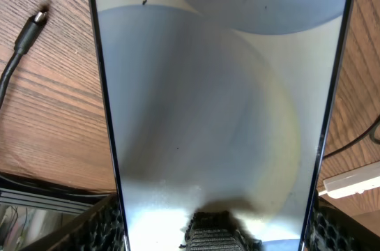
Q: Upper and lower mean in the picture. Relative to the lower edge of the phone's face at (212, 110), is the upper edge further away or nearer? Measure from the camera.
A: Nearer.
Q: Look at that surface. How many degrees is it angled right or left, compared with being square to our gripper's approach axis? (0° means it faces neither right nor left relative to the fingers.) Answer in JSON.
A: {"direction": "left", "degrees": 1}
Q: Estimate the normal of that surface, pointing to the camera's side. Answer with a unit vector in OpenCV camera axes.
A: x=-0.14, y=0.35, z=-0.93
